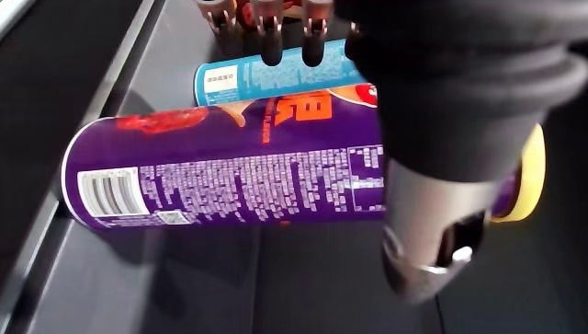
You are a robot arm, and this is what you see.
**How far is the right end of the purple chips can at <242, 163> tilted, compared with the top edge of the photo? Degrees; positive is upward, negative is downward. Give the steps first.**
Ends: right <382, 144>; left <62, 187>
Result: 8

